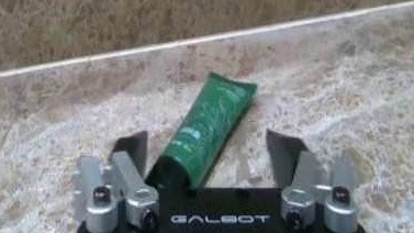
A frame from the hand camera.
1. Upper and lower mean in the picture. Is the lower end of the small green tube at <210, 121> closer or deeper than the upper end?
closer
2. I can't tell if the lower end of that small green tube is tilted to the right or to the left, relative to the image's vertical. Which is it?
to the left
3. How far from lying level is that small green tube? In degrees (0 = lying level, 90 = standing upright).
51°
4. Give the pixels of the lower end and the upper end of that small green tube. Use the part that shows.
<176, 173> and <243, 71>
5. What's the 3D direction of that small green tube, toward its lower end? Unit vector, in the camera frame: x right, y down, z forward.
(-0.49, 0.54, -0.68)
